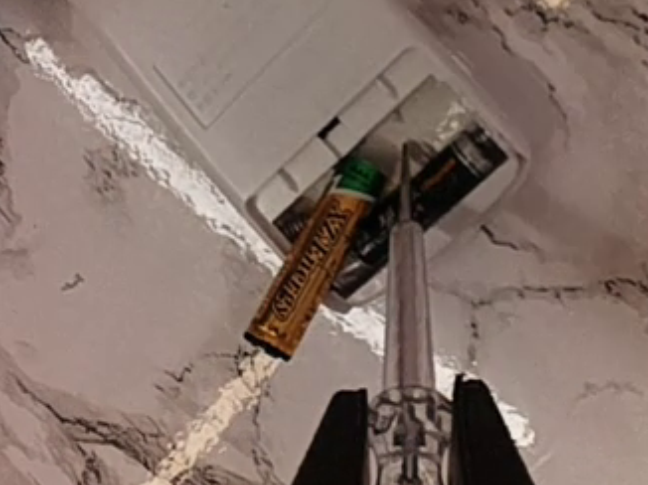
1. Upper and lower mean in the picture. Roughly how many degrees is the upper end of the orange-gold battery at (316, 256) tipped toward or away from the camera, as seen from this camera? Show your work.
Ends: upper (367, 162); lower (265, 350)
Axis, lower to upper (right, down, forward): (0.46, -0.86, 0.22)
Result: 11° away
